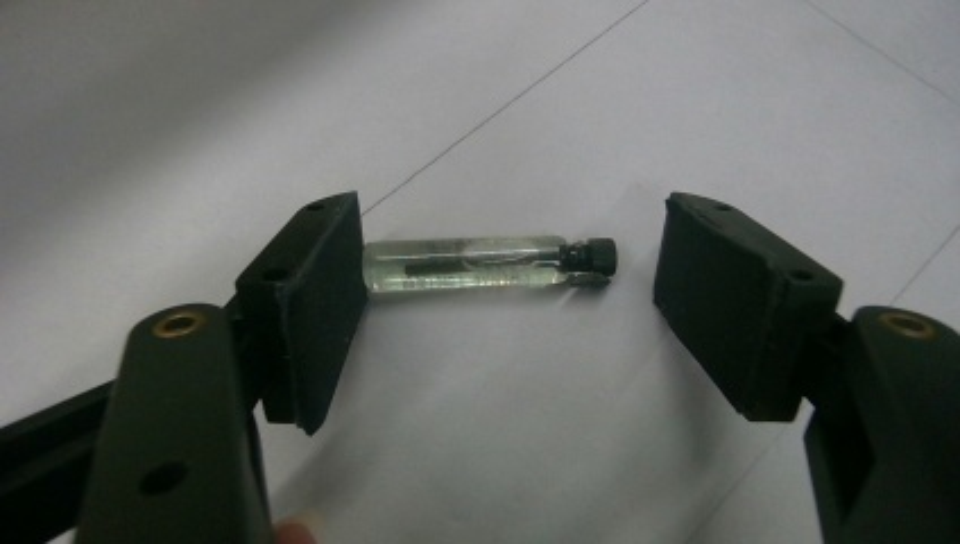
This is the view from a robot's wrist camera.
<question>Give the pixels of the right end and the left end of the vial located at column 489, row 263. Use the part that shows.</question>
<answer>column 616, row 260 and column 363, row 267</answer>
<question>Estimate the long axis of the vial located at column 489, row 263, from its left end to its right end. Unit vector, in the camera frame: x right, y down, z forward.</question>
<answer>(1.00, -0.03, -0.03)</answer>
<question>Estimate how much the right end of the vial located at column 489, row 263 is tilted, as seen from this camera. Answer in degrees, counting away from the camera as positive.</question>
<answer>-1</answer>
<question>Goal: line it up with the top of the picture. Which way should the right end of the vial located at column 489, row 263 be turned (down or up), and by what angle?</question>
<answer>turn it 1 degree down</answer>
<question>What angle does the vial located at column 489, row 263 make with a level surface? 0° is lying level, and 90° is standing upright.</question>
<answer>3 degrees</answer>
